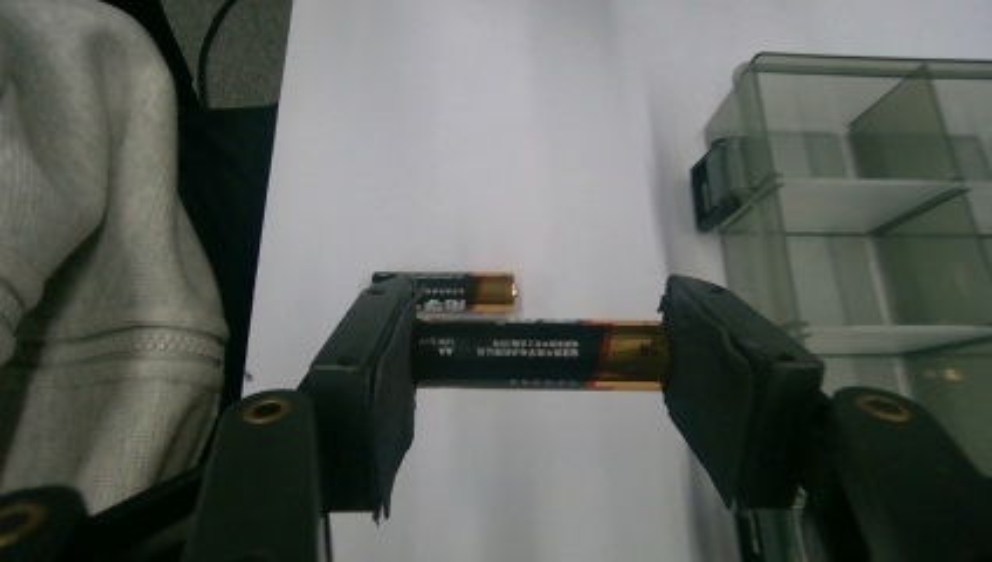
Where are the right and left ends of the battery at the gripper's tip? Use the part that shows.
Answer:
(668, 358) and (413, 350)
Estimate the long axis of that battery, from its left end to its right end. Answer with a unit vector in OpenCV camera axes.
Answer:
[1.00, 0.03, -0.03]
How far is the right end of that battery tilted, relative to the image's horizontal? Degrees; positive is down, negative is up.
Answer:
2
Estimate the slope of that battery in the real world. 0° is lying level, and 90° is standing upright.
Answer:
4 degrees.
